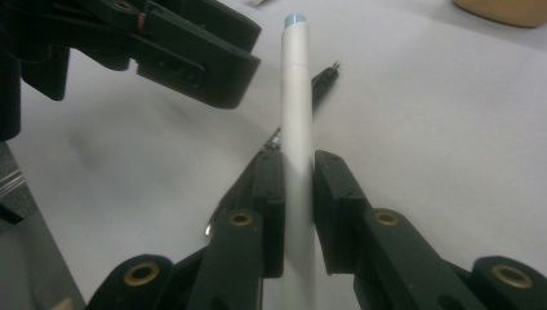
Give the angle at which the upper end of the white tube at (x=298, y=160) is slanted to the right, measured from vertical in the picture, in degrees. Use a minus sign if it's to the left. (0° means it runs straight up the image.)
-1

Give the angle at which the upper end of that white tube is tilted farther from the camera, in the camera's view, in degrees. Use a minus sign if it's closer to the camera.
15

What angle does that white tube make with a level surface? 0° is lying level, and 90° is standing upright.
24°

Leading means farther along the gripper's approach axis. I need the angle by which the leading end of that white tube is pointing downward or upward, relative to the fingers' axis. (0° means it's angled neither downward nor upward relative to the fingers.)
upward by 59°

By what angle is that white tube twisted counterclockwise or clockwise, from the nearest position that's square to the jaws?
counterclockwise by 1°

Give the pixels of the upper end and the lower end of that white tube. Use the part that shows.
(x=294, y=14) and (x=301, y=309)

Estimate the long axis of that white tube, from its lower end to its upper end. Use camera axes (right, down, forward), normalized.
x=0.00, y=-0.97, z=0.22

